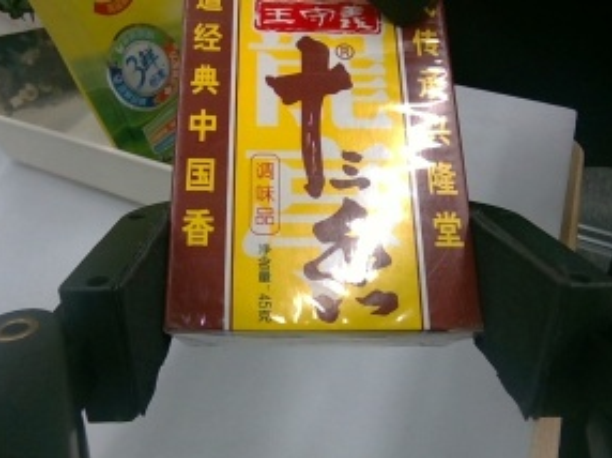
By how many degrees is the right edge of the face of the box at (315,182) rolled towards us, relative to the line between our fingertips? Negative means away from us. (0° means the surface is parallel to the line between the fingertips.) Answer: -3
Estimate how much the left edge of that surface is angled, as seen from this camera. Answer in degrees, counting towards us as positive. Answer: 7
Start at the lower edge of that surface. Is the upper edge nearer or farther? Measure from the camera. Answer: Farther
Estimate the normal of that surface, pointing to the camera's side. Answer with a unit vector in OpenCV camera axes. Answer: (0.09, -0.33, -0.94)
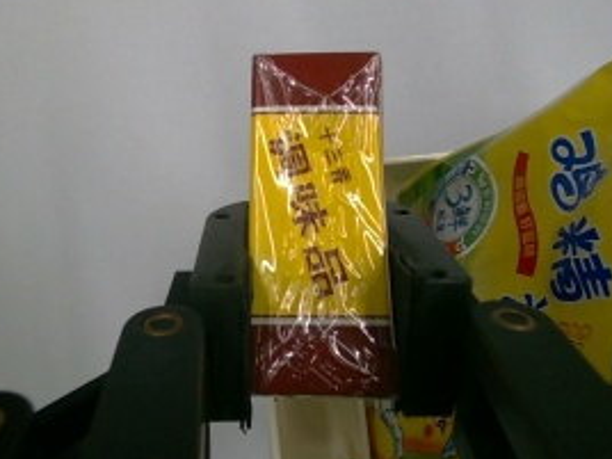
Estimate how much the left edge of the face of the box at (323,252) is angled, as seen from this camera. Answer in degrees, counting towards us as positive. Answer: 3
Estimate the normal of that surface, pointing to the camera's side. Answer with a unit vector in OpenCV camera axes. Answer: (0.02, -0.15, -0.99)
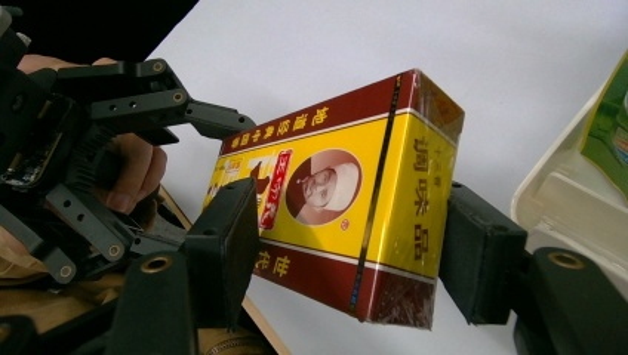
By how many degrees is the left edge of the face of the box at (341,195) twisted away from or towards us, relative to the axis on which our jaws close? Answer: Away by 49 degrees
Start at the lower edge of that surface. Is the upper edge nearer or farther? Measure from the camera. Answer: Farther
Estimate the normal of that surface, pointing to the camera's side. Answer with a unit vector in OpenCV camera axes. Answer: (-0.75, -0.28, -0.60)
